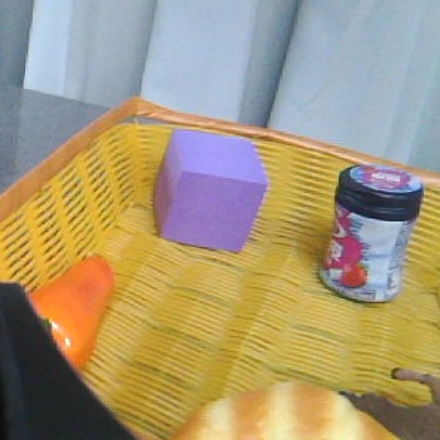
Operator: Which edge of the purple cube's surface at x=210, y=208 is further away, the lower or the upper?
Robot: Lower.
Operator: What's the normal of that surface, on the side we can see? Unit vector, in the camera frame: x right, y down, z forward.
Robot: (0.09, 0.56, -0.82)
